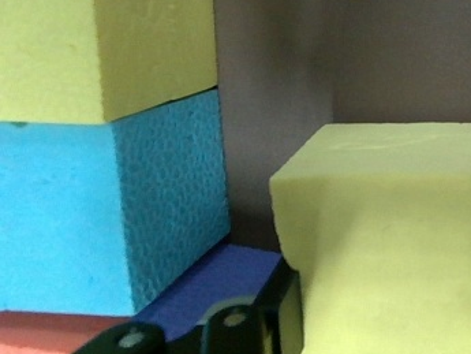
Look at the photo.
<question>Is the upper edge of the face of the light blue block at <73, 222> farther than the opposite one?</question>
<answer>no</answer>
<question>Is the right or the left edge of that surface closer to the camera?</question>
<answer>the right edge</answer>
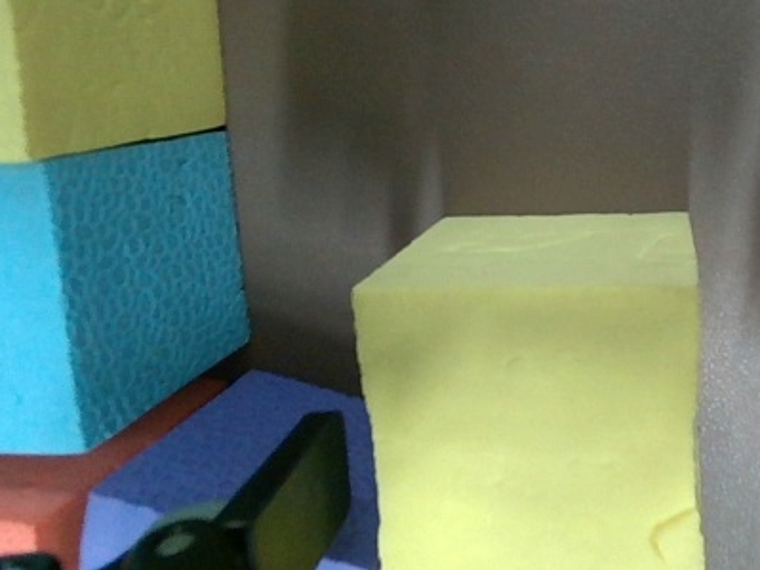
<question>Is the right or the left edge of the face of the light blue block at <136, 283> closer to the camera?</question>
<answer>the left edge</answer>
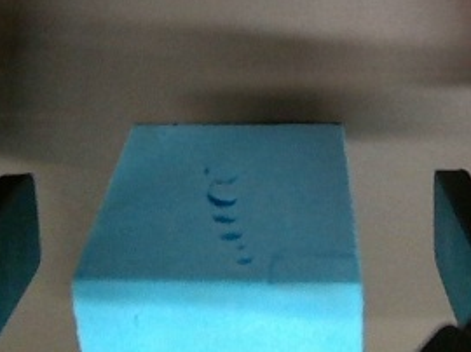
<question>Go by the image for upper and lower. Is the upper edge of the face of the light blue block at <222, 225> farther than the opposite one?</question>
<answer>yes</answer>
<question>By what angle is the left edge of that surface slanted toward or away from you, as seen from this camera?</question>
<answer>5° away from me</answer>
